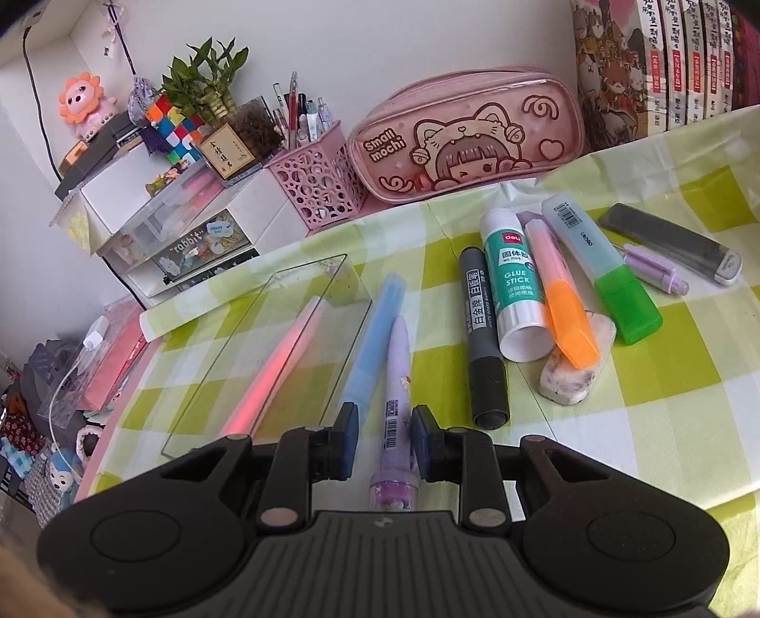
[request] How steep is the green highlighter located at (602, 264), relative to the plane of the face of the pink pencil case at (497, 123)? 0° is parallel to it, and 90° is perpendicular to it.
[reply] 75 degrees
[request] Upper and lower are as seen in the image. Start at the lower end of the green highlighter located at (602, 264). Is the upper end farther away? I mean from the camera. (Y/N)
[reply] Y
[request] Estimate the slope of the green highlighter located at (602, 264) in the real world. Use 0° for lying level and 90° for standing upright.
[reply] 9 degrees
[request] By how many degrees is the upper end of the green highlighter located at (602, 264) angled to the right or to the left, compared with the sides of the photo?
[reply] 34 degrees left
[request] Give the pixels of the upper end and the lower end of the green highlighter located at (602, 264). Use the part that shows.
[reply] (550, 196) and (647, 337)
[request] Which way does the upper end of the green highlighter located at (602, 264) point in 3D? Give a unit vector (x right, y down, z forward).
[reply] (-0.10, -0.74, 0.66)
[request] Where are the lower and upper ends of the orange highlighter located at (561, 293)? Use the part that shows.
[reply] (582, 369) and (533, 219)
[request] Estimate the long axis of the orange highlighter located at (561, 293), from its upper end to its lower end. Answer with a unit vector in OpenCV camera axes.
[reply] (-0.17, 0.66, -0.73)
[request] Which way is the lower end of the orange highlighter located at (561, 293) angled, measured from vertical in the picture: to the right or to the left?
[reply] right
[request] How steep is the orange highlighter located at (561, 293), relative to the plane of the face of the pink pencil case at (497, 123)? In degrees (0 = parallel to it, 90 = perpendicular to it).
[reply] 87 degrees
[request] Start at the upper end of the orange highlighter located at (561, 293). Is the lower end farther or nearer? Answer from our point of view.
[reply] nearer
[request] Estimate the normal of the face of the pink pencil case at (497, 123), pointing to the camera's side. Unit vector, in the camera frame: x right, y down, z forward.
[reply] (-0.12, 0.65, -0.75)
